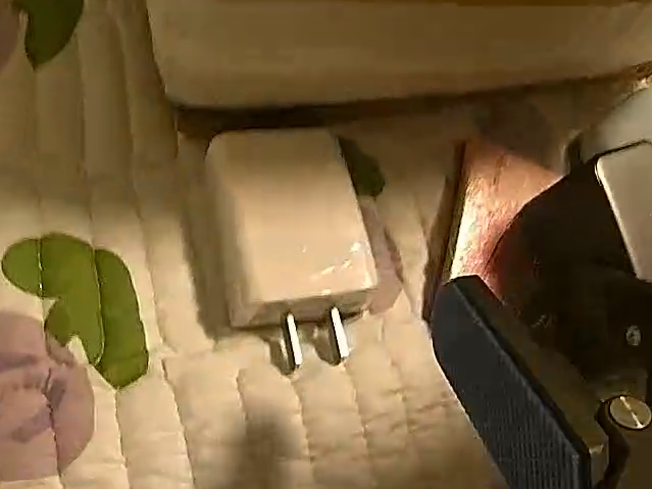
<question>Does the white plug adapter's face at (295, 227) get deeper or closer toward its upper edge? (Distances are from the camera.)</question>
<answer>Deeper.</answer>
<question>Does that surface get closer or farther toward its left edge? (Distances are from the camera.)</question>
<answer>Closer.</answer>
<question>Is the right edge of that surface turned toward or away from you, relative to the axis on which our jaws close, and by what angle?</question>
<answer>Away from me by 1 degree.</answer>
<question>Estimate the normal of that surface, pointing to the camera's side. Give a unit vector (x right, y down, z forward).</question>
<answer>x=0.25, y=-0.37, z=-0.90</answer>
